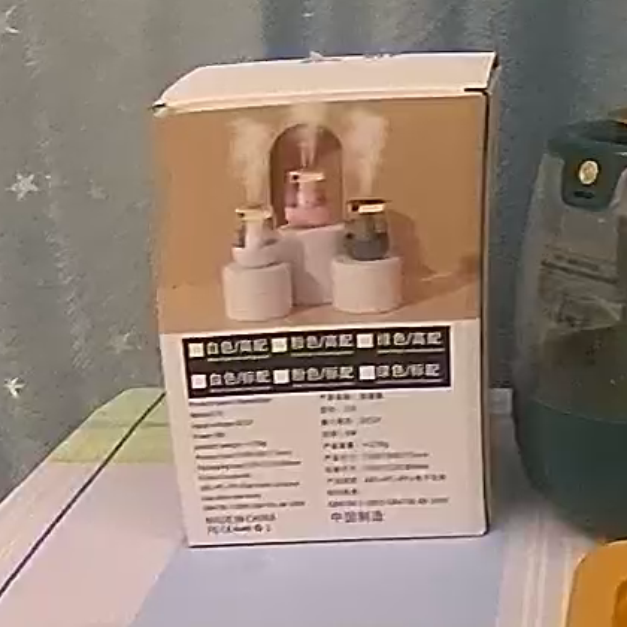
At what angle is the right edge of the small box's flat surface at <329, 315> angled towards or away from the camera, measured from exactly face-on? 11° towards
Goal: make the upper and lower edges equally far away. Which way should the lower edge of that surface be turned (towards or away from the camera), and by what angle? Turn it 17° towards the camera
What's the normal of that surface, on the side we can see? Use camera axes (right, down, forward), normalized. [-0.19, 0.28, -0.94]
